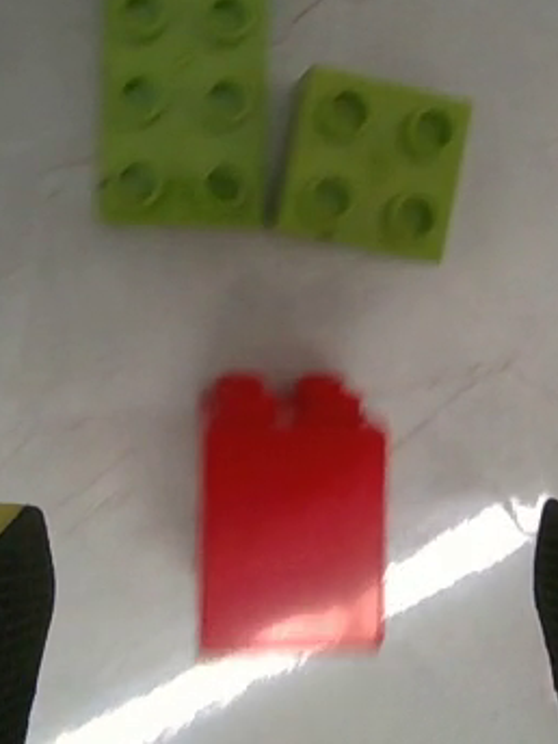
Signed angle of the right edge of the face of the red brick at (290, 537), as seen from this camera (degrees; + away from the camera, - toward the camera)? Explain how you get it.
Normal (right, down, forward): [0.12, 0.17, -0.98]
Result: 8
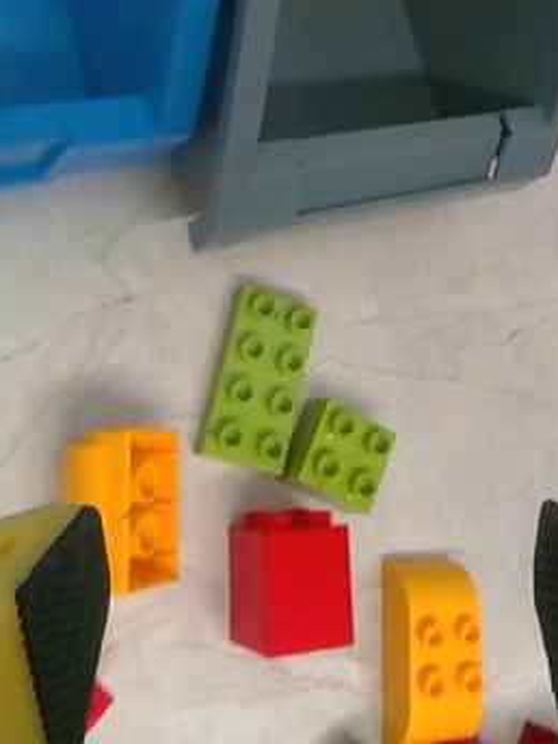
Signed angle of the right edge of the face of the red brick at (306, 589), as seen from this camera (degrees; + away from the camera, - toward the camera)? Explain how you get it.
Normal (right, down, forward): [0.41, -0.10, -0.91]
Result: 26
